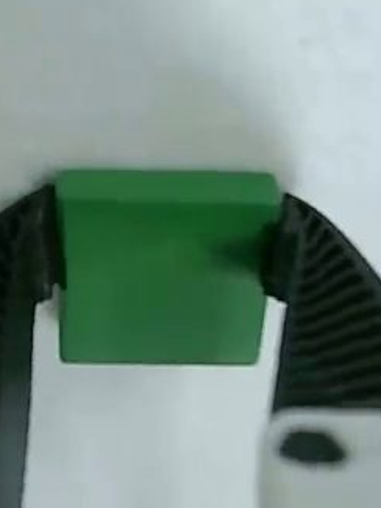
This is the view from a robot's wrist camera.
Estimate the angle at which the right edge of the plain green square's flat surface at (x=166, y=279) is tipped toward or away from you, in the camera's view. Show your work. Normal (right, down, forward): x=0.07, y=0.61, z=-0.79
Result: Away by 3°
